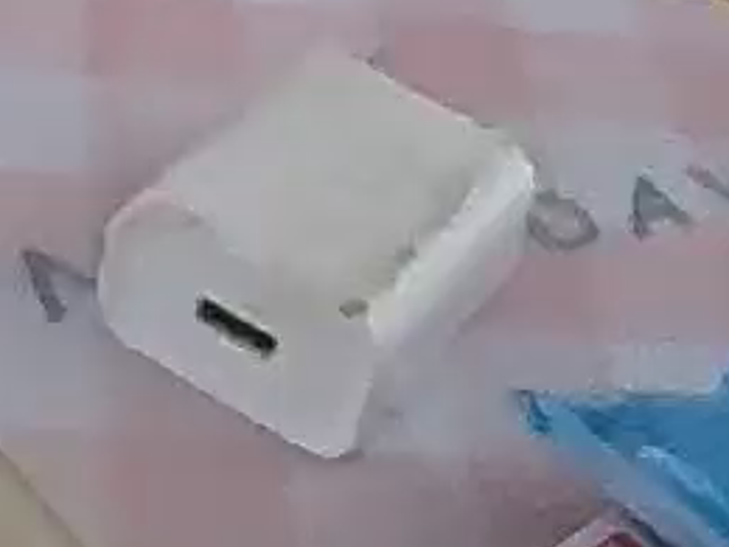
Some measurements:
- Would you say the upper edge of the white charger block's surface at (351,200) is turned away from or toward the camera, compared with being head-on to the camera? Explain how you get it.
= Normal (right, down, forward): (0.19, -0.72, -0.66)
Result: away
